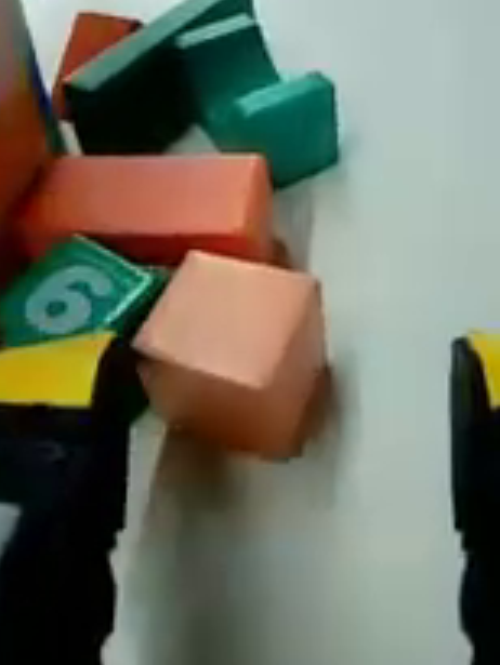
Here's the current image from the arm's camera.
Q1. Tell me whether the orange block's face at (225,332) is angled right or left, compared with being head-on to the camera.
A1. left

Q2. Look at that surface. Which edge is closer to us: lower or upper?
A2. lower

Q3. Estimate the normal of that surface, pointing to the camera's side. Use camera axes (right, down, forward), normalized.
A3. (-0.11, -0.60, -0.79)

